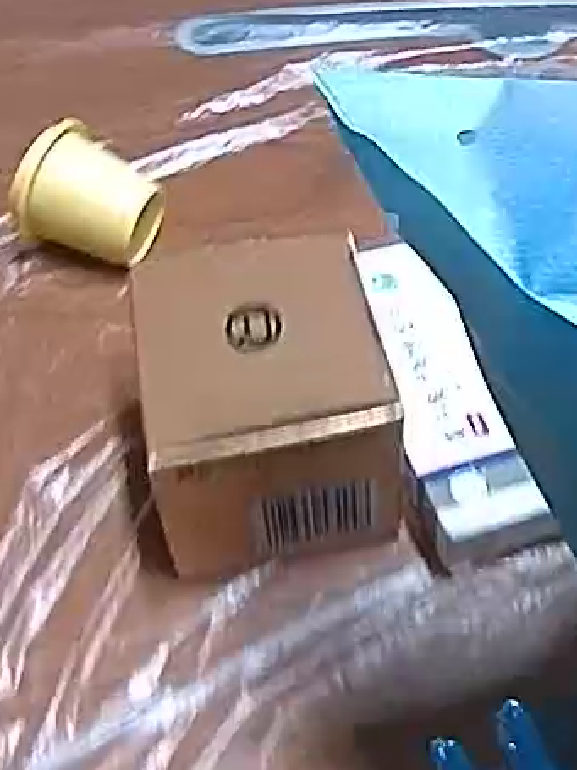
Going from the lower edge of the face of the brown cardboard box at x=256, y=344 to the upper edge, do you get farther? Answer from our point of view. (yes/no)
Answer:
yes
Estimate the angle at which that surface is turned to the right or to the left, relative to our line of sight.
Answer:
6° left
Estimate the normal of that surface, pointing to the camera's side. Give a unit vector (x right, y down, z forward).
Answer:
[-0.06, -0.65, -0.76]
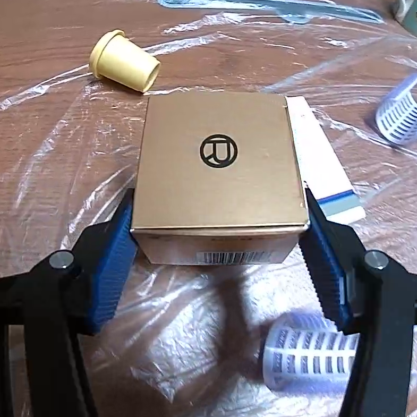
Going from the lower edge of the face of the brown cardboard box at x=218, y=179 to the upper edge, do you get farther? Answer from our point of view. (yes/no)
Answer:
yes
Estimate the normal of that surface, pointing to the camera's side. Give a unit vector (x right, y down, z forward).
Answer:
[-0.02, -0.35, -0.94]
